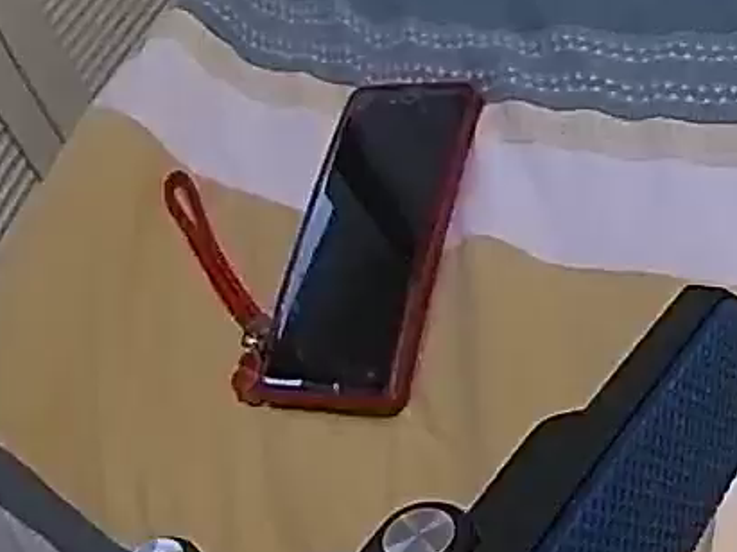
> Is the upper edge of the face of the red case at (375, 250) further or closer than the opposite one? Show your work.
Normal (right, down, forward): (-0.49, -0.60, -0.64)
Result: further
